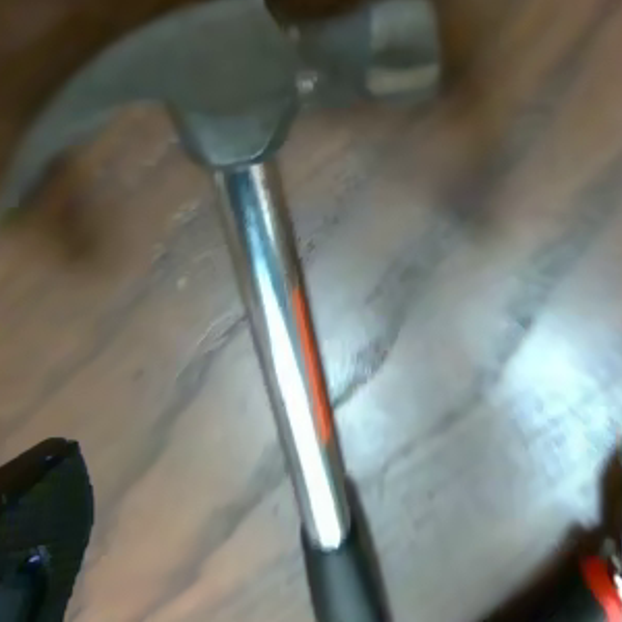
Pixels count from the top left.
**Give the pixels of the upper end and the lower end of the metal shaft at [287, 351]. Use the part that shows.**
[240, 167] and [338, 547]

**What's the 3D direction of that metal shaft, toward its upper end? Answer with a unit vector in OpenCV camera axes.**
(-0.20, -0.85, -0.48)

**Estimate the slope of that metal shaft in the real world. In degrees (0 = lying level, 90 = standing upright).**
1°.

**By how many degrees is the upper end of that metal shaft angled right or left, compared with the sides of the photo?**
14° left.

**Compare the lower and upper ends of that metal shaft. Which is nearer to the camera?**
The upper end.

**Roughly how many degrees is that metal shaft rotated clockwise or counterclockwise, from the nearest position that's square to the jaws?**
10° counterclockwise.

